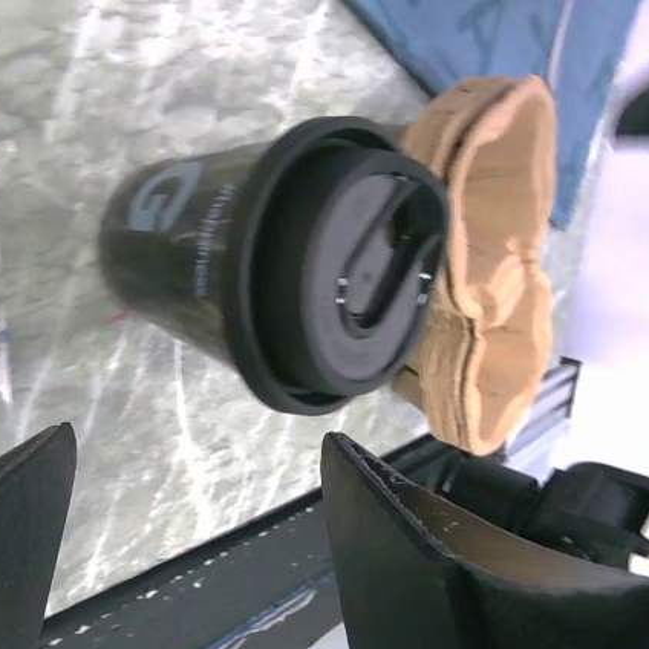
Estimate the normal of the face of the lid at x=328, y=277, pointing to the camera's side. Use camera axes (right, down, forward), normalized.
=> [0.77, 0.21, -0.60]
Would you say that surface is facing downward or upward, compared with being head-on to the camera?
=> down
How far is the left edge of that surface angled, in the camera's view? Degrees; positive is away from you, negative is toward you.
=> -52
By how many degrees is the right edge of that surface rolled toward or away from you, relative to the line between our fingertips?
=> away by 42°
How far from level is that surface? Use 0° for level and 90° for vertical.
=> 0°
